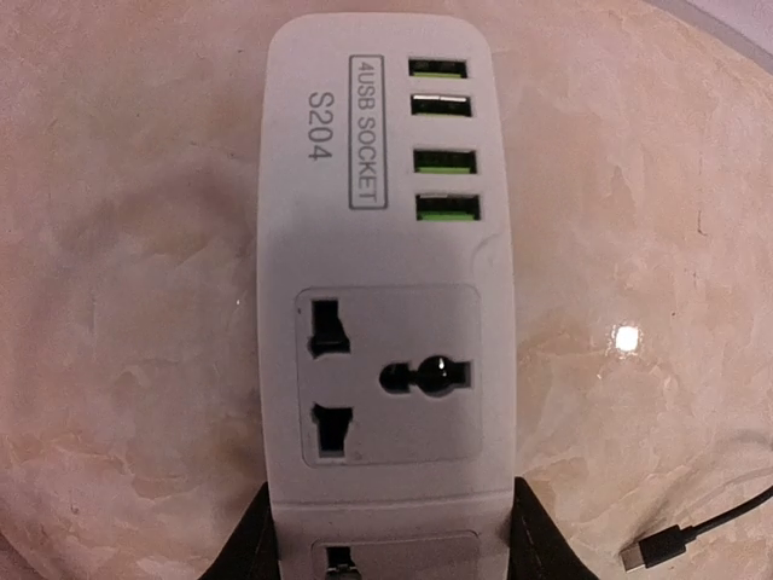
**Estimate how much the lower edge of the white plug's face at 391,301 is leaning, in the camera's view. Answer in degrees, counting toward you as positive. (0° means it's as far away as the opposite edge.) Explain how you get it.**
Normal (right, down, forward): [0.06, -0.05, -1.00]
Result: 2

